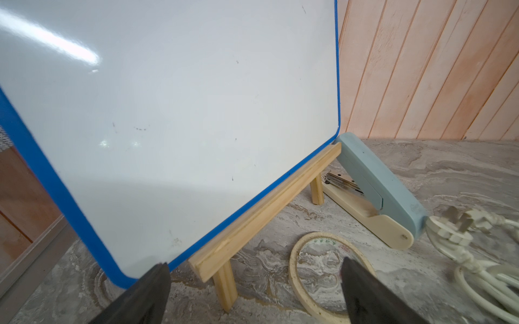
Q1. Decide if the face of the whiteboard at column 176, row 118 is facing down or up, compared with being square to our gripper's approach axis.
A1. up

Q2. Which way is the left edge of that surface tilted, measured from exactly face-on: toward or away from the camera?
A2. toward the camera

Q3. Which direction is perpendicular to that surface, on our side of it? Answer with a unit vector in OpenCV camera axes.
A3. x=0.69, y=0.11, z=-0.71

